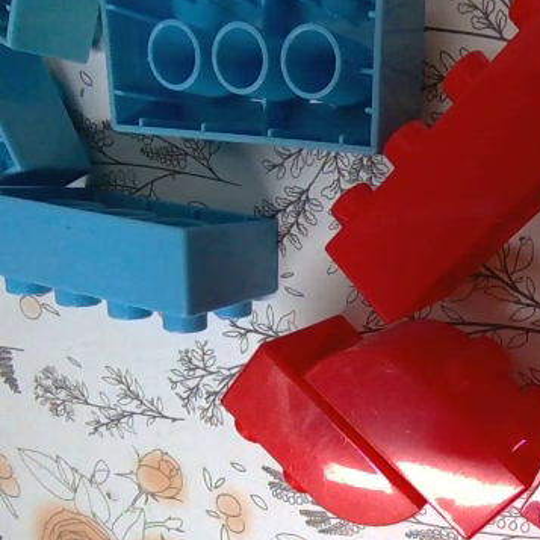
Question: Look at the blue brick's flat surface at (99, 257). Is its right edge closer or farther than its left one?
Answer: Closer

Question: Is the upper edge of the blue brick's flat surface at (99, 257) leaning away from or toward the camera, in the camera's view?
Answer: Toward

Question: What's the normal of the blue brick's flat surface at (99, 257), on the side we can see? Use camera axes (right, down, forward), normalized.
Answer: (-0.59, 0.15, -0.79)

